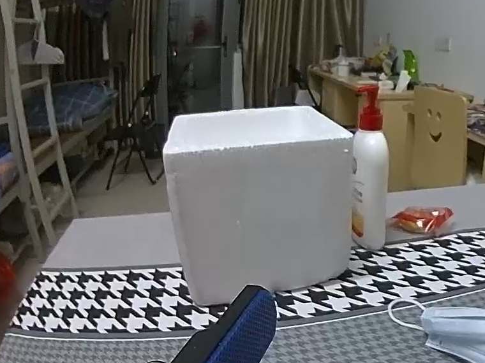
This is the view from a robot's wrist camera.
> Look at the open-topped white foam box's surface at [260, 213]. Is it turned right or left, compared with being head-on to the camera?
Right
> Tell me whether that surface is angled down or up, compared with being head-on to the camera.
Down
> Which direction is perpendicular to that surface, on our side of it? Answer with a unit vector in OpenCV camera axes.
(0.12, 0.36, -0.92)
